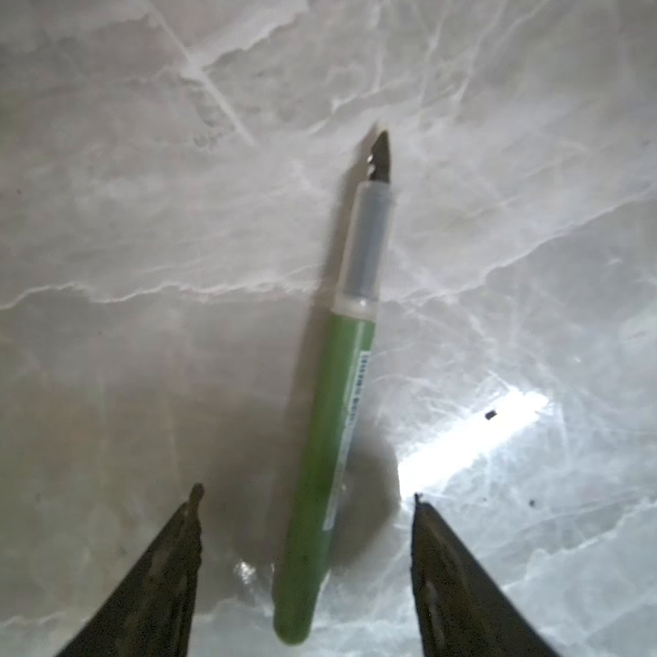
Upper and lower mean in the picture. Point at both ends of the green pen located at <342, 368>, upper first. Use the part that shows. <388, 131> and <288, 643>
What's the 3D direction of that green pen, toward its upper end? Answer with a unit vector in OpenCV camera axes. x=0.21, y=-0.98, z=0.01
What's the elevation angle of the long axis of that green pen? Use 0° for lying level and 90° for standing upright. 5 deg
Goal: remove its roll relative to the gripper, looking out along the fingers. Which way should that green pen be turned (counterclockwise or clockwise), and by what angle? turn it 14 deg counterclockwise
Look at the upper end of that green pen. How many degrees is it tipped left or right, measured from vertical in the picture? 11 deg right
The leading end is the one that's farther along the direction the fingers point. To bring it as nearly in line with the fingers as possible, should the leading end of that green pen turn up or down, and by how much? turn it 61 deg down
